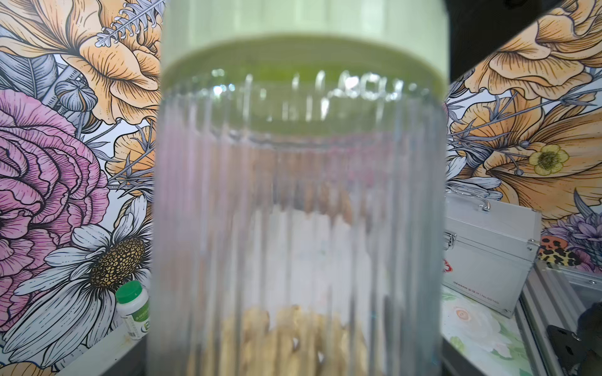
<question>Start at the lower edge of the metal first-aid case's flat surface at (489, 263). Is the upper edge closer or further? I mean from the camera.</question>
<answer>closer</answer>
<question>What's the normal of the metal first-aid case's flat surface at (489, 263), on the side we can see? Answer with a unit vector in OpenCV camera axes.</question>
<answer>(-0.67, 0.29, -0.68)</answer>
